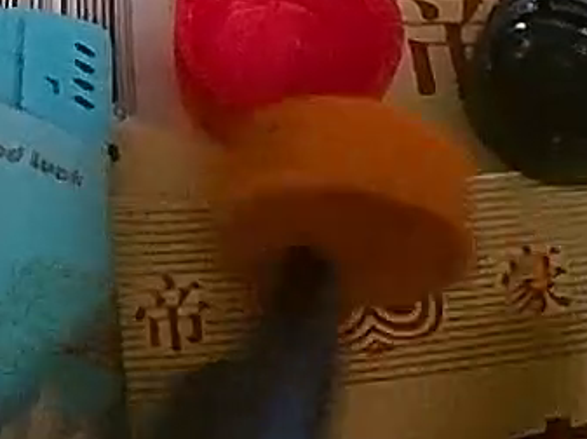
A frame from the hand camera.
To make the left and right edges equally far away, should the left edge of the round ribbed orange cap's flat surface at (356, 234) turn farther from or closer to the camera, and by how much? turn it 1° closer to the camera
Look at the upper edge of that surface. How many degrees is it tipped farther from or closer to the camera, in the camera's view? 54° closer
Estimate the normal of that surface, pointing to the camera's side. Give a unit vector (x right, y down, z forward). [-0.05, 0.80, -0.60]
